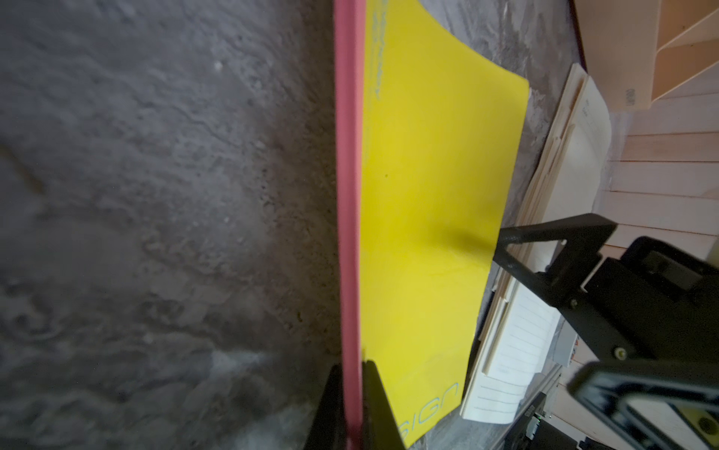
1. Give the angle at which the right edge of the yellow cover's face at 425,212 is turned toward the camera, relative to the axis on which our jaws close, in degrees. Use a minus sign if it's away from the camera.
-39
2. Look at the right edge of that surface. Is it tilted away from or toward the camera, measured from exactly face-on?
away
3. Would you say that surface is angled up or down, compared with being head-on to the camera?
down
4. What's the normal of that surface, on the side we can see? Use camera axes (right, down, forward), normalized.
x=0.65, y=0.18, z=-0.74
